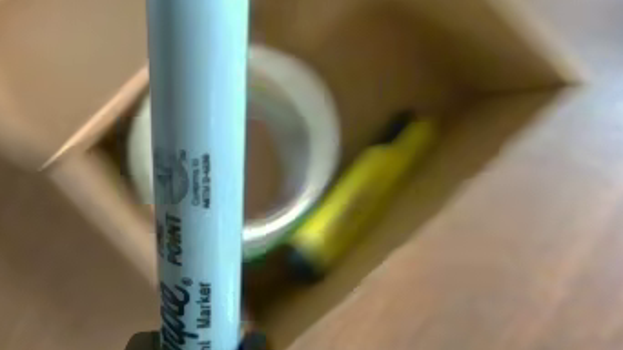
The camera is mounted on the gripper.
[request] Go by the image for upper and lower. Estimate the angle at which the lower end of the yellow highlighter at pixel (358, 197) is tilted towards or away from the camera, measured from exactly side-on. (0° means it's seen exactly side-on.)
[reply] Towards by 27 degrees.
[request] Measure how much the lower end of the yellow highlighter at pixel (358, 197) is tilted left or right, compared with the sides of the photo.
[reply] Left by 40 degrees.
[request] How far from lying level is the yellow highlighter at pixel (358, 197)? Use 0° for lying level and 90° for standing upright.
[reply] 23 degrees.
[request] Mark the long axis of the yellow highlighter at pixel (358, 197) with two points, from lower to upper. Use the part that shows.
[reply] (294, 274) and (424, 118)
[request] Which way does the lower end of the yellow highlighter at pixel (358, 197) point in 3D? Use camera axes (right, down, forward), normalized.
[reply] (-0.59, 0.68, -0.43)
